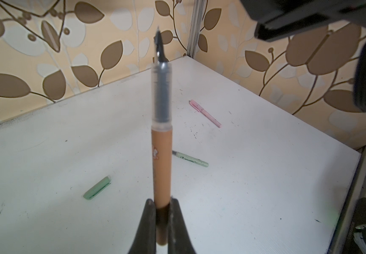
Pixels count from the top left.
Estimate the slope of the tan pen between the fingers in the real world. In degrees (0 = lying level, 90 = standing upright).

57 degrees

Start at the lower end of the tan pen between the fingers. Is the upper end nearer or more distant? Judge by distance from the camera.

nearer

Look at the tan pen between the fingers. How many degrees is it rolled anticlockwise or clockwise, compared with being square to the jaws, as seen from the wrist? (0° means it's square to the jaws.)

0 degrees

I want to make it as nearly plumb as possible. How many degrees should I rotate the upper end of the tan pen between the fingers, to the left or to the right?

turn it 4 degrees right

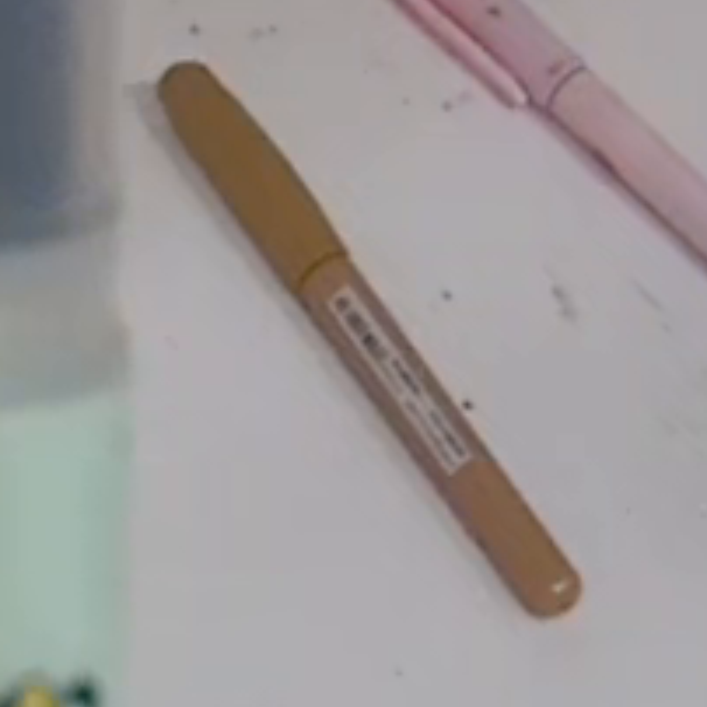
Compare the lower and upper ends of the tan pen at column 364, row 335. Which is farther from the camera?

upper

